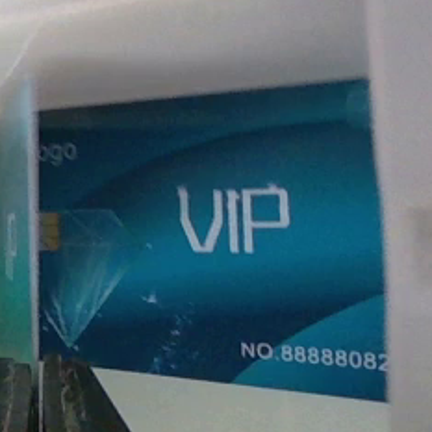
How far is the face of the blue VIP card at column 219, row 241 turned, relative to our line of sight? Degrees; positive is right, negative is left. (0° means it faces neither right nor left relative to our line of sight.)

-16

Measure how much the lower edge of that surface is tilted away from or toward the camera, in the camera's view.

away by 6°

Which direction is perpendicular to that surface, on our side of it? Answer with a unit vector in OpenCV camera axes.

x=-0.28, y=0.07, z=-0.96

